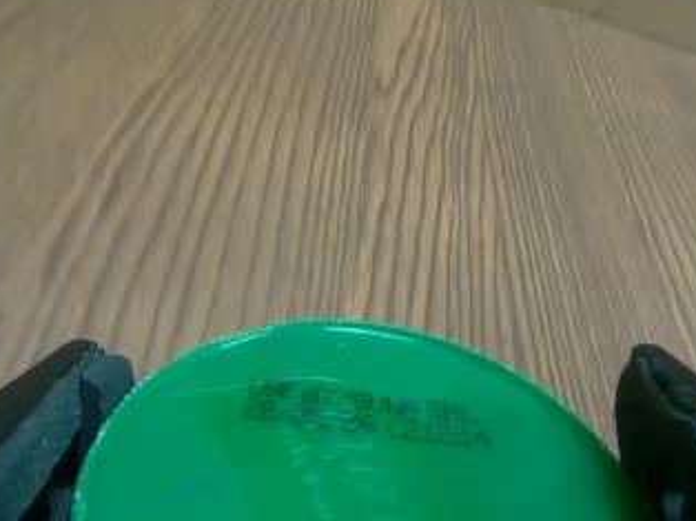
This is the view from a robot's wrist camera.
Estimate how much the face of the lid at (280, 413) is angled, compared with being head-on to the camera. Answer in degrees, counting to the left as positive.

-4

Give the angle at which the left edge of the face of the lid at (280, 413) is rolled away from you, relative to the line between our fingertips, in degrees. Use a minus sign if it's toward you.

-7

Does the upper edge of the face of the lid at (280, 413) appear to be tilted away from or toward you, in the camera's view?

Away from me.

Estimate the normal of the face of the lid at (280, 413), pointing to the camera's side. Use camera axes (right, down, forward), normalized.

(0.11, -0.76, -0.65)

